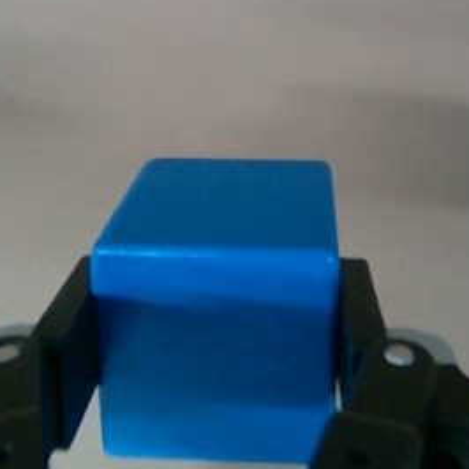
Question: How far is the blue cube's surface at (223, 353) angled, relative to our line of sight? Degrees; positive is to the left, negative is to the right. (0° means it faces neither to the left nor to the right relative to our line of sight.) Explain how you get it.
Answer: Normal (right, down, forward): (-0.05, 0.40, -0.91)
Result: 4

